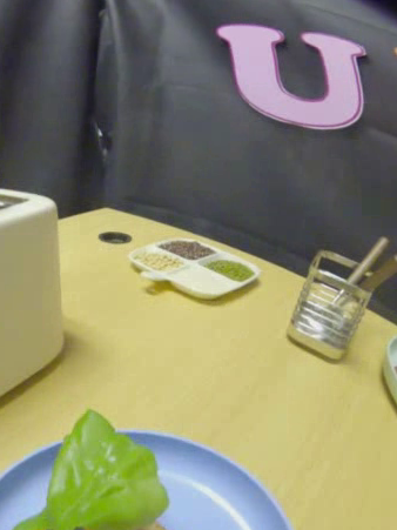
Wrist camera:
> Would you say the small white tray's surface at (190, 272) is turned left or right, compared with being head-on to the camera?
right
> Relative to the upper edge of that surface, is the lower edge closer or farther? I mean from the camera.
closer
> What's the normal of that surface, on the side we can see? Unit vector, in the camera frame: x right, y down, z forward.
(0.19, -0.88, -0.43)
